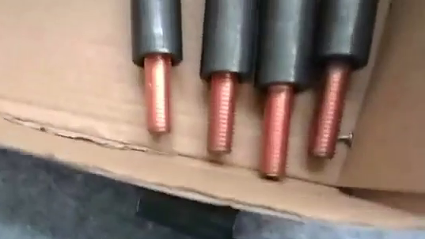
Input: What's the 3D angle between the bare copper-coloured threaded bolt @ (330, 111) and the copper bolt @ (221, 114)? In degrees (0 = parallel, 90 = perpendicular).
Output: 8 deg.
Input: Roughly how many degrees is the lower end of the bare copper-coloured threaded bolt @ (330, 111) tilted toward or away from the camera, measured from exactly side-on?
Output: Toward the camera by 5 deg.
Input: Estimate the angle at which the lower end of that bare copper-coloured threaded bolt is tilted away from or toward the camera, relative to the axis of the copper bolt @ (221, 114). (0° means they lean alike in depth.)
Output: Away from the camera by 1 deg.
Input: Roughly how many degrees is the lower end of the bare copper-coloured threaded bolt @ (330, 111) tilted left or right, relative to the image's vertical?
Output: Left by 13 deg.
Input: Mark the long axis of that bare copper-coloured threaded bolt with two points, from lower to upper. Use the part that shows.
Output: (320, 157) and (341, 62)
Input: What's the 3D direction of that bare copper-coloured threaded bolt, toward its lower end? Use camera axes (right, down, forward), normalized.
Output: x=-0.16, y=0.99, z=-0.02
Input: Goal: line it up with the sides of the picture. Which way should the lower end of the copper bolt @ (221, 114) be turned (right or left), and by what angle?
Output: Turn it right by 3 deg.
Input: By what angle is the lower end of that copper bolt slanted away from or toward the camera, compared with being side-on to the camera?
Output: Toward the camera by 5 deg.
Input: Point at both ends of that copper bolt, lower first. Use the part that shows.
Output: (219, 155) and (223, 72)
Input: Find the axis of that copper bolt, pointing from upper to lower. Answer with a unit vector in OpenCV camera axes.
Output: x=-0.04, y=1.00, z=-0.07
